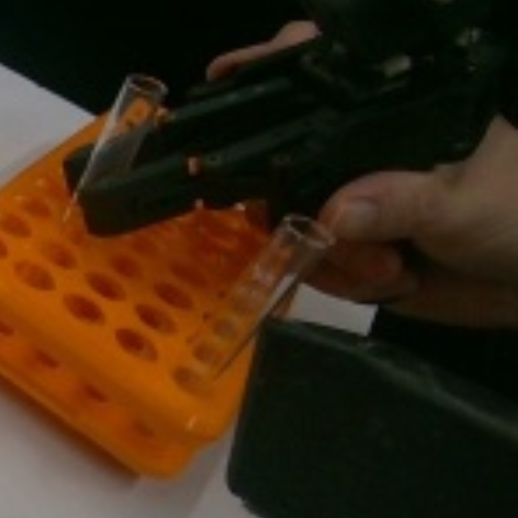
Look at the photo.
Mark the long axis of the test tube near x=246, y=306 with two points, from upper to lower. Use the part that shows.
x=314, y=222 and x=183, y=384
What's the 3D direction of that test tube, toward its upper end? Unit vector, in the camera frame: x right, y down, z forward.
[0.49, -0.75, -0.44]
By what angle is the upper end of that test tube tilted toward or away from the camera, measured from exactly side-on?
toward the camera by 30 deg
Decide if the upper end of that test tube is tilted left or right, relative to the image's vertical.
right
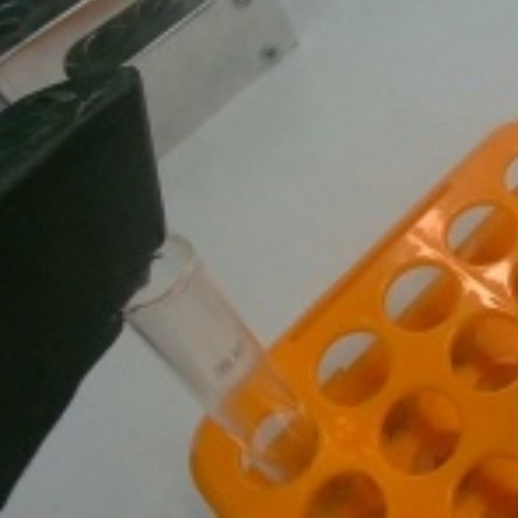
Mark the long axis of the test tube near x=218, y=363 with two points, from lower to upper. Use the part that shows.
x=303, y=469 and x=136, y=258
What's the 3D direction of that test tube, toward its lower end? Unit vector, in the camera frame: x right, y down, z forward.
[0.33, 0.56, 0.76]
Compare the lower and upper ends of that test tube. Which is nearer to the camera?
the upper end
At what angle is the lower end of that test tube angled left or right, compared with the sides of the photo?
right by 38 deg
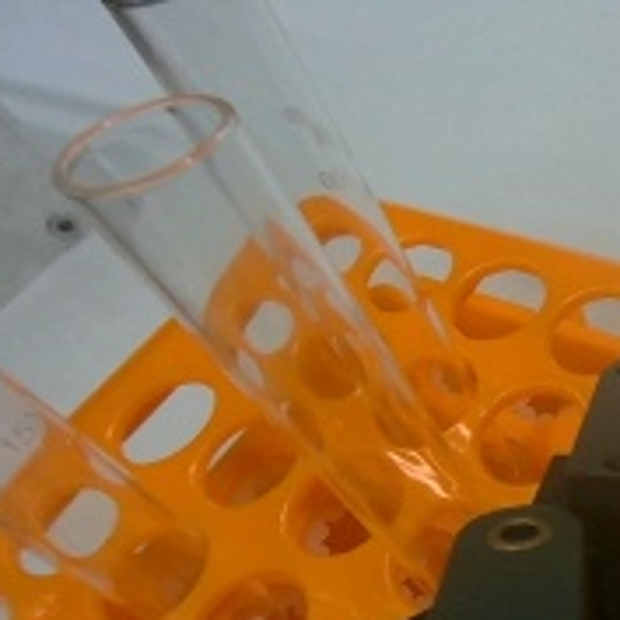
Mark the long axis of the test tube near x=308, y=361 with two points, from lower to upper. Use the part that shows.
x=462, y=560 and x=115, y=114
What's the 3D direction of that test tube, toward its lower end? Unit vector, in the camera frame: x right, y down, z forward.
[0.41, 0.67, 0.62]
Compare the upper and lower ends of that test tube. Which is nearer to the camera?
the upper end
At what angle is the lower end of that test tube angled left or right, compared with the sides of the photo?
right by 38 deg
